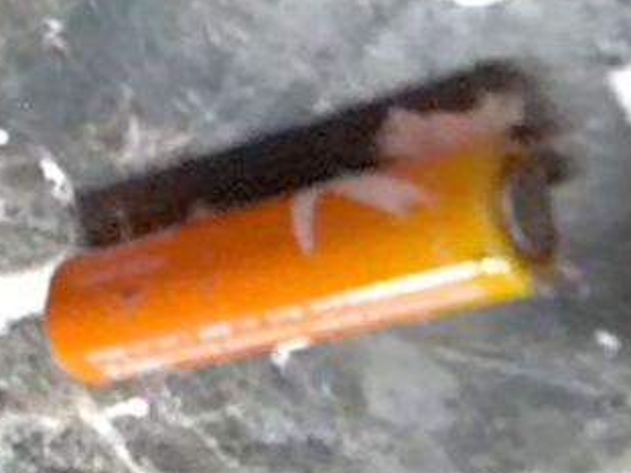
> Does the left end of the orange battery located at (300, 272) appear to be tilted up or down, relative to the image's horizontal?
down
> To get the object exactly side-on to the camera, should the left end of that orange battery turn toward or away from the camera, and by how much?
turn it toward the camera by 27 degrees
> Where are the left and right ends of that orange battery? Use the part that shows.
(49, 337) and (558, 205)
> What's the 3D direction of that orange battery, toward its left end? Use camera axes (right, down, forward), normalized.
(-0.88, 0.23, 0.42)
